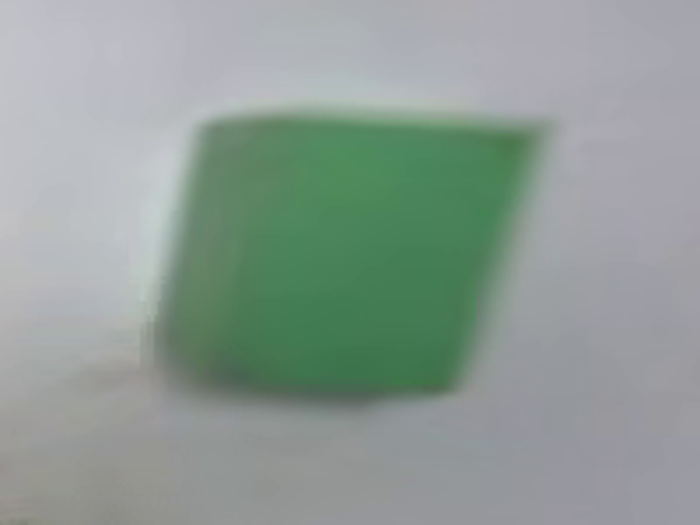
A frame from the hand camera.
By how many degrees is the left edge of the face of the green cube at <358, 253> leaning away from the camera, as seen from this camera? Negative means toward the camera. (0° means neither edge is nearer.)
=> -12
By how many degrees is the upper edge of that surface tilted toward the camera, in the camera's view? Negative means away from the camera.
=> 7
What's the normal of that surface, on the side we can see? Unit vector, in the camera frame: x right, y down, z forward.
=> (0.21, 0.12, -0.97)
